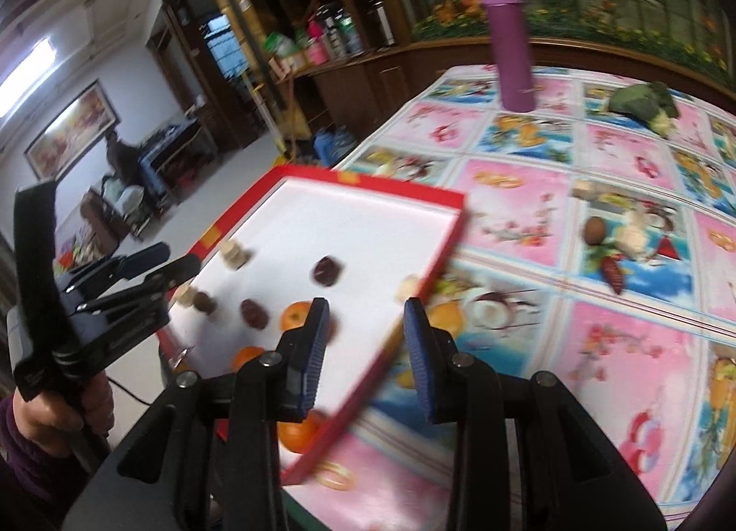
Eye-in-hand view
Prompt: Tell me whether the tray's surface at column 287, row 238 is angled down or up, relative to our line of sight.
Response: Up.

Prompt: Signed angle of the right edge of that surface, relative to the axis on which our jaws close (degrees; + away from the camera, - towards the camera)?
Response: -16

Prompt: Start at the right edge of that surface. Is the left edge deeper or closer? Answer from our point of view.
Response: Deeper.

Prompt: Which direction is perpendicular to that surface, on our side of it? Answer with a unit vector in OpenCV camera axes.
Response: x=-0.27, y=-0.60, z=-0.76

